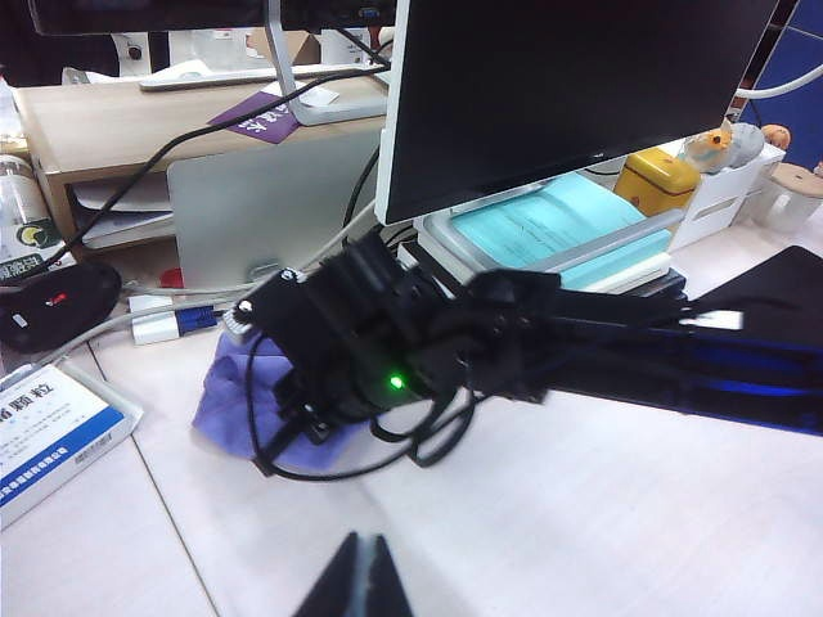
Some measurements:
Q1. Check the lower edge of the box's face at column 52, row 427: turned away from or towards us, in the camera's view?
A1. towards us

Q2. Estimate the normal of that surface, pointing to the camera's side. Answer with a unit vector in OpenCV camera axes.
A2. [0.14, -0.75, -0.65]

